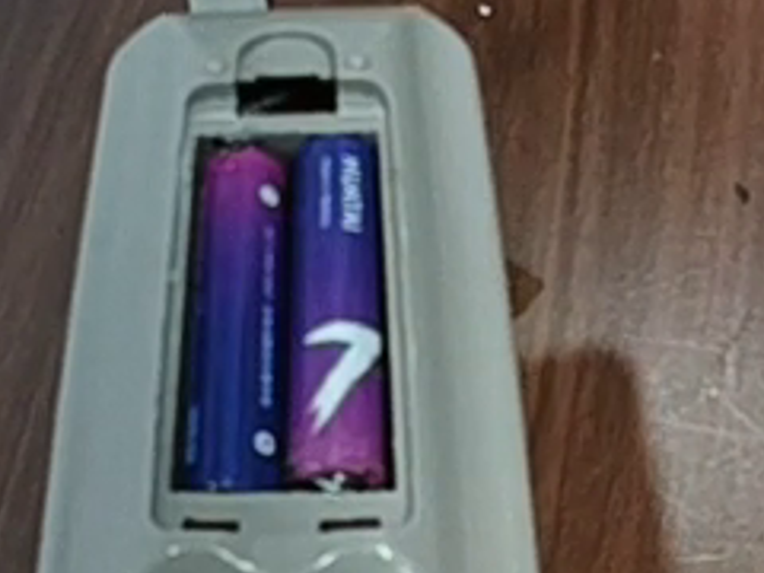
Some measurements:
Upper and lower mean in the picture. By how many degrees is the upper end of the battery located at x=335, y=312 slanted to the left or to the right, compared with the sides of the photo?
to the right by 2°

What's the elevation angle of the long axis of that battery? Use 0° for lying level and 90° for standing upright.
15°

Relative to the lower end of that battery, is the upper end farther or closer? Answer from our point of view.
farther

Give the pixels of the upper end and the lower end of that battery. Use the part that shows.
x=340, y=135 and x=330, y=488

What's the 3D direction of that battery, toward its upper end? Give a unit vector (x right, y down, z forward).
(0.00, -0.82, 0.57)

